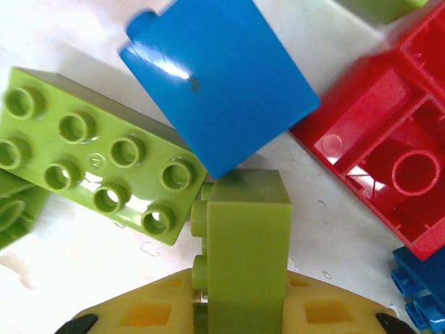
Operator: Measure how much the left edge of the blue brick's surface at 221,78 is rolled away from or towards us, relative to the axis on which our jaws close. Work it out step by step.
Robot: Normal (right, down, forward): [-0.10, 0.22, -0.97]
Line between the fingertips: [1.00, 0.00, -0.03]
Result: Away by 4 degrees
